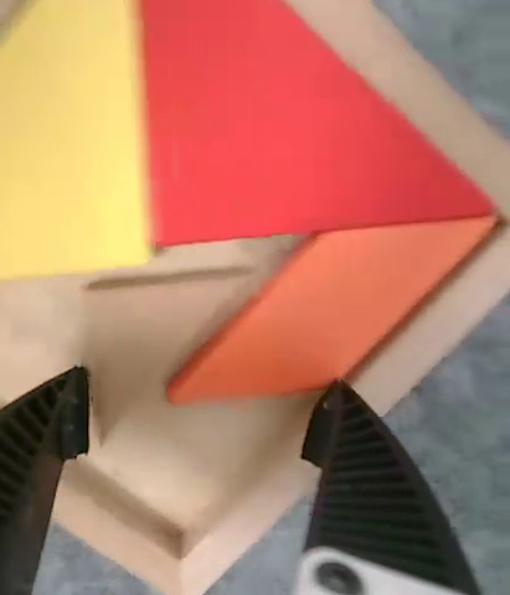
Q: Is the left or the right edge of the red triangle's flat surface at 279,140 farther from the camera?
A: Right
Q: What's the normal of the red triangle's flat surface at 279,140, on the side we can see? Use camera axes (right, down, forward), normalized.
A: [0.19, 0.20, -0.96]
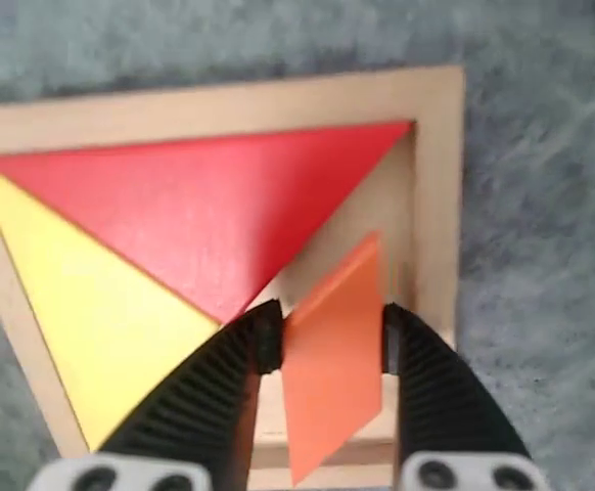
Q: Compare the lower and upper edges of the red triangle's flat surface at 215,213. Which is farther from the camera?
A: Lower
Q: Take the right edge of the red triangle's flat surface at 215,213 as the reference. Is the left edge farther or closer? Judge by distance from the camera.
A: Farther
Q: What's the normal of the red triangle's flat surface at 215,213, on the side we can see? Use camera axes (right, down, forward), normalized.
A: [-0.15, 0.38, -0.91]
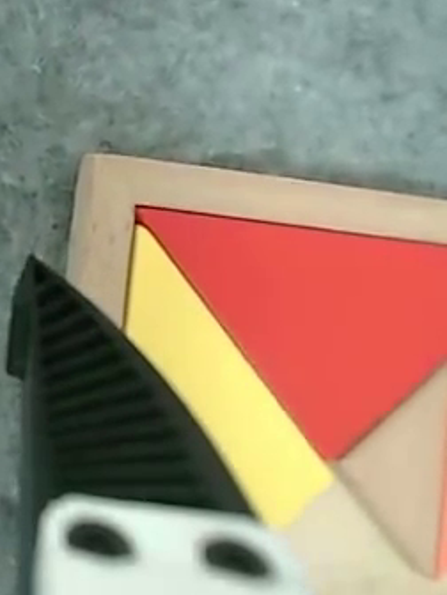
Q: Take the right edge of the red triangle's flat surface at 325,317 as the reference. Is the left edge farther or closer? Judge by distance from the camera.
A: Closer
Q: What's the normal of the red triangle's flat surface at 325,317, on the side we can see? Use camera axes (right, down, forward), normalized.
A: [0.45, 0.11, -0.89]
